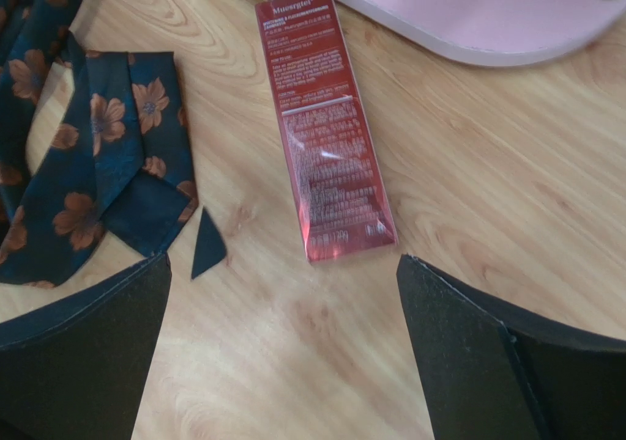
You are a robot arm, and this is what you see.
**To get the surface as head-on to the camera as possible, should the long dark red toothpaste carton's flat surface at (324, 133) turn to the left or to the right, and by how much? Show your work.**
Normal (right, down, forward): (-0.11, -0.22, -0.97)
Result: turn it right by 6°

